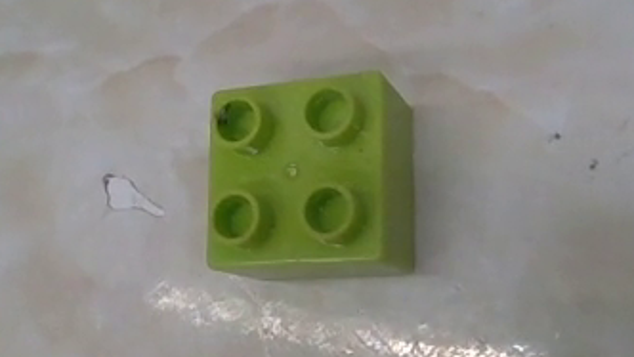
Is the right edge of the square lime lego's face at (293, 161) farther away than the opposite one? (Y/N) N
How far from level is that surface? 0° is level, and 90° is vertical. 3 degrees
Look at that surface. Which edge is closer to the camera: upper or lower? lower
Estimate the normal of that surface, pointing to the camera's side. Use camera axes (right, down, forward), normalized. x=-0.36, y=-0.28, z=-0.89
